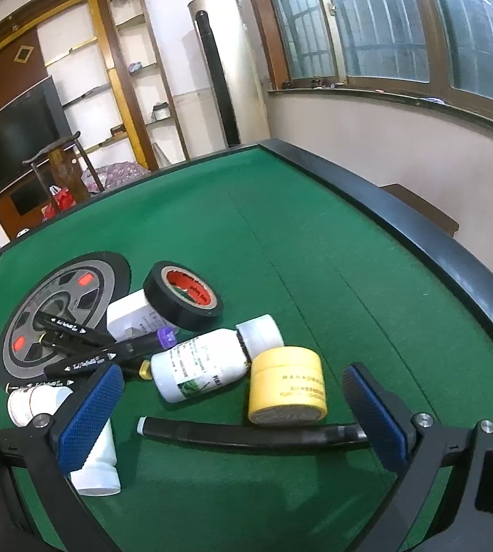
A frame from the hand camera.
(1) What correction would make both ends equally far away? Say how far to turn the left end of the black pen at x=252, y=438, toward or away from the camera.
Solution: turn it 11 degrees toward the camera
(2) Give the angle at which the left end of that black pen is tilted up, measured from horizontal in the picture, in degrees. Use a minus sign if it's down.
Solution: 2
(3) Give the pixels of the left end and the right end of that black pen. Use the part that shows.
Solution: x=137, y=423 and x=367, y=433
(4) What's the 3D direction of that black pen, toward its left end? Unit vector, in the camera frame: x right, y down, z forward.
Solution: x=-0.98, y=0.07, z=0.18
